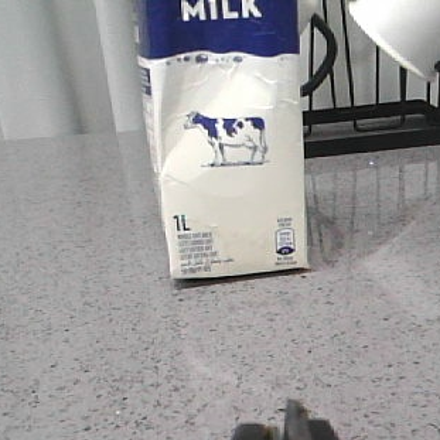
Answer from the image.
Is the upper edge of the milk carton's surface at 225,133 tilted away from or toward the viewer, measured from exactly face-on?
toward
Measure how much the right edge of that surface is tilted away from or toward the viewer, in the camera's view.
away by 2 deg
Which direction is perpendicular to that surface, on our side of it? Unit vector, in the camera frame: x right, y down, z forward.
x=0.03, y=0.28, z=-0.96
